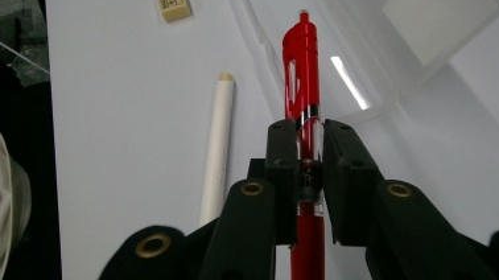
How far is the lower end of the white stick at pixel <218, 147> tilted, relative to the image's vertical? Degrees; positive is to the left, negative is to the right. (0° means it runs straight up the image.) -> 6
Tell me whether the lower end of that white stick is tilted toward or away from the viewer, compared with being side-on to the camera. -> Toward.
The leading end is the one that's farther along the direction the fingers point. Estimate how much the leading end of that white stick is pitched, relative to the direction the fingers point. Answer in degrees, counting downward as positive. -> -46
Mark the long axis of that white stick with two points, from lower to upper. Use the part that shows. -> <209, 227> and <227, 73>
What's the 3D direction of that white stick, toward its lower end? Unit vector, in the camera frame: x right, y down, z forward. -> [-0.06, 0.92, -0.38]
